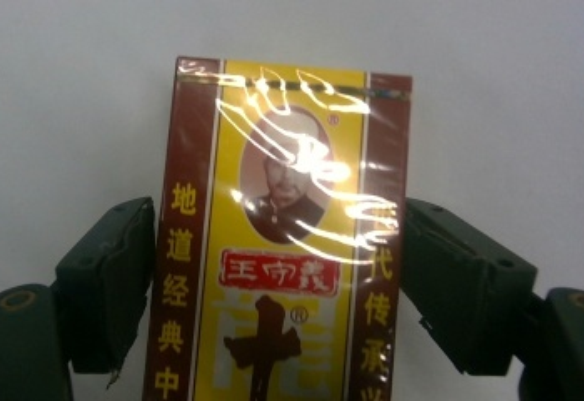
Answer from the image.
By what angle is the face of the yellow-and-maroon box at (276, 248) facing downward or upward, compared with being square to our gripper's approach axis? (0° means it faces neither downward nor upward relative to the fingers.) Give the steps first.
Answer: Normal (right, down, forward): [0.12, -0.02, -0.99]
Fingers: [-0.14, -0.31, 0.94]
Result: 19 degrees up.
